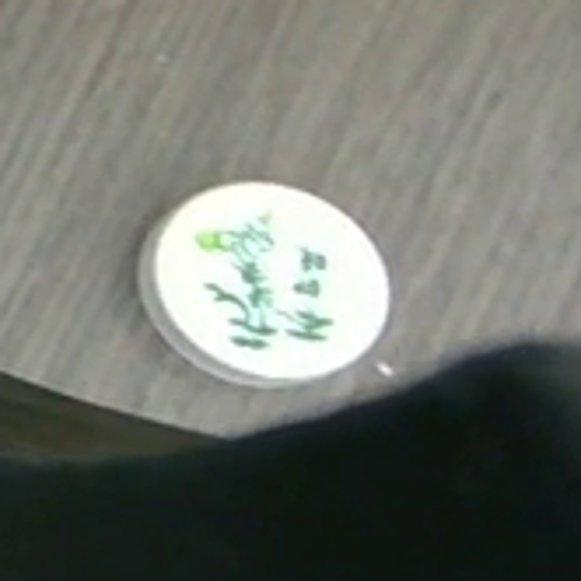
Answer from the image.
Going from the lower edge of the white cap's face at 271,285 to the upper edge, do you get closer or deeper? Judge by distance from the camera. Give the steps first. Normal (right, down, forward): [0.20, -0.15, -0.97]
Result: deeper
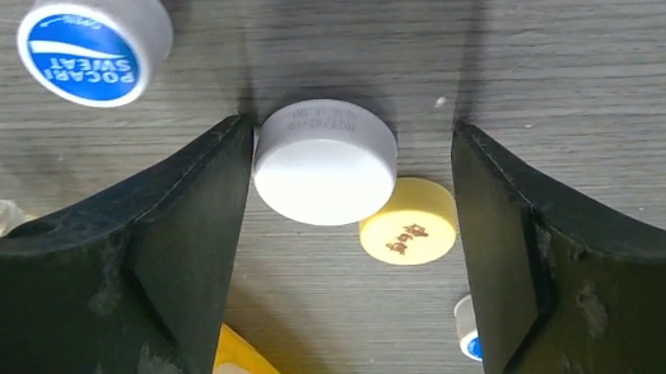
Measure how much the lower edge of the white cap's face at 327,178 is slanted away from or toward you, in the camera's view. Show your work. Normal (right, down, forward): [-0.09, 0.70, -0.71]
Result: 44° away from me
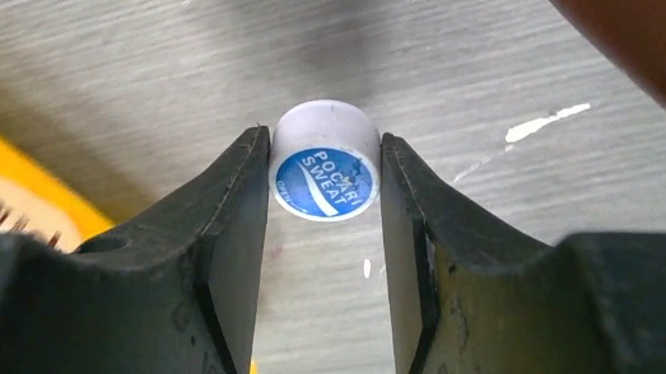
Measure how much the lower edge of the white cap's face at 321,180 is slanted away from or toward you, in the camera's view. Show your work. Normal (right, down, forward): [-0.03, 0.58, -0.82]
Result: 35° away from me
